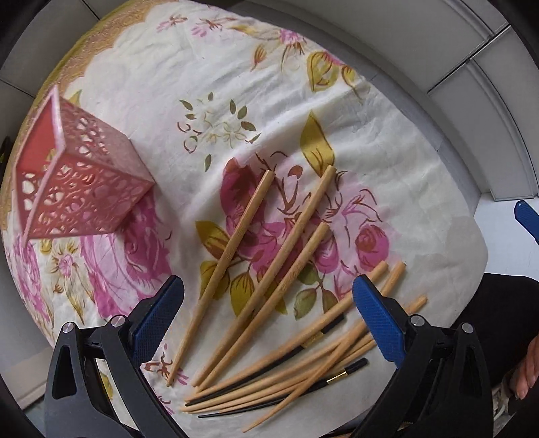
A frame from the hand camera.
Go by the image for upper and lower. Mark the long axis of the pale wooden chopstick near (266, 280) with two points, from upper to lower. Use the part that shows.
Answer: (333, 166) and (194, 387)
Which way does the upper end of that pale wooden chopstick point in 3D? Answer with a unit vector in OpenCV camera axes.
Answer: (0.51, -0.86, -0.01)
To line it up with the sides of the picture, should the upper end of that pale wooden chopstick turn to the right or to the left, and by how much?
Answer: Turn it 32° left
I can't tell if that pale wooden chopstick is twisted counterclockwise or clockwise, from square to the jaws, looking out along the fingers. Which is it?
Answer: CW
